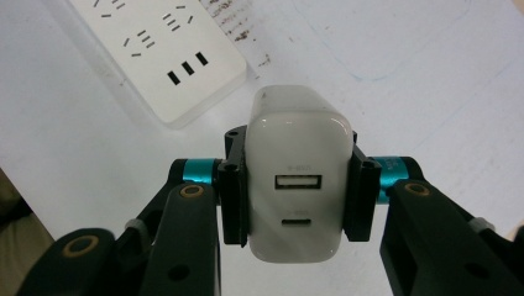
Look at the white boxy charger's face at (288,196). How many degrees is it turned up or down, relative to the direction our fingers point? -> 0°.
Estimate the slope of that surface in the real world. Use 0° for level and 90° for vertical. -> 25°.
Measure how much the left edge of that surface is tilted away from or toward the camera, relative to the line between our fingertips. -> 1° away.
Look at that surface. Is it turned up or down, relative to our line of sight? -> Down.
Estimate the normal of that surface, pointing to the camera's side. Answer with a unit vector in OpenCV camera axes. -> [-0.01, 0.31, -0.95]
